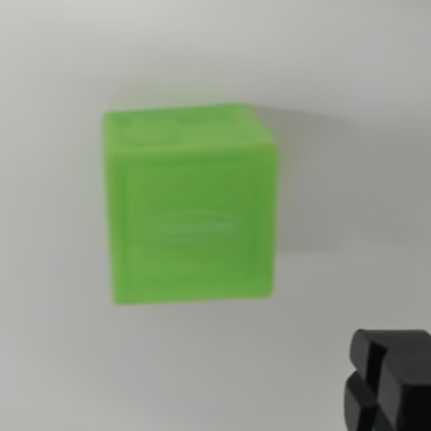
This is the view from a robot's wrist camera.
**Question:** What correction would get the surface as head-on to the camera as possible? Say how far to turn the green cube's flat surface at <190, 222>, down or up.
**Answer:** turn it up by 22 degrees

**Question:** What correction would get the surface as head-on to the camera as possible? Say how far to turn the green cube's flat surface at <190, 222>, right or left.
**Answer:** turn it left by 7 degrees

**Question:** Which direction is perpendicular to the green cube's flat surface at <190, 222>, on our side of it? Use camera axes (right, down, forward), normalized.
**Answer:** (0.15, 0.36, -0.92)

